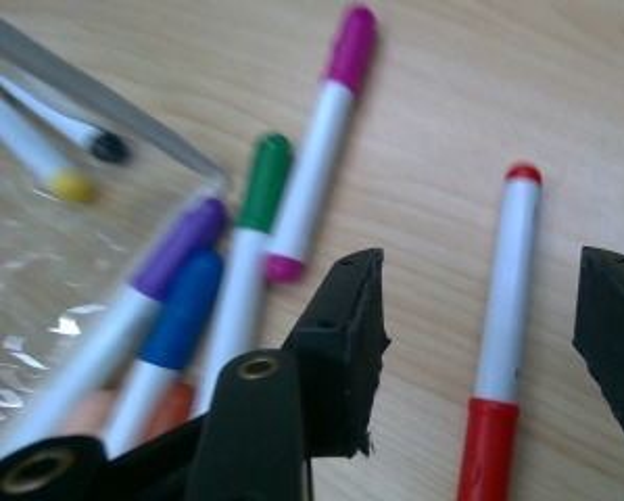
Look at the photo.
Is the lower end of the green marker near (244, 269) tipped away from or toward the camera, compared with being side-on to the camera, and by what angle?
10 degrees toward the camera.
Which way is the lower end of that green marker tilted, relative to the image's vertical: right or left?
Left.
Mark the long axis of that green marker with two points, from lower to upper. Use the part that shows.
(209, 415) and (278, 134)
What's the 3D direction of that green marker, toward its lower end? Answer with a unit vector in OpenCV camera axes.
[-0.19, 0.95, -0.23]
